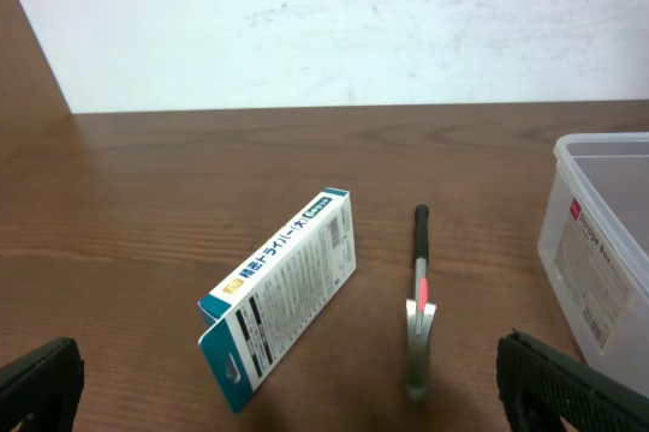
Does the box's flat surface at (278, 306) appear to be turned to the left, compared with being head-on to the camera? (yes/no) No
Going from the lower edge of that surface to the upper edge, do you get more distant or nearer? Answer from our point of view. Nearer
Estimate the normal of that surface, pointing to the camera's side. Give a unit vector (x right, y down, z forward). [0.83, 0.25, -0.50]
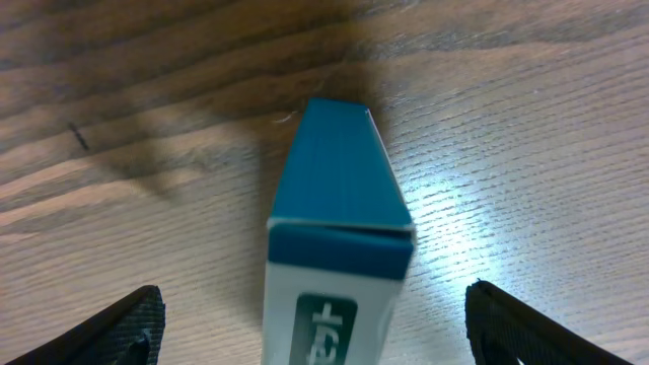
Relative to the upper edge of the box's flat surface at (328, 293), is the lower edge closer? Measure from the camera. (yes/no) No
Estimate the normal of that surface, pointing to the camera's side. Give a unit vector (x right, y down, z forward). [-0.03, 0.45, -0.89]
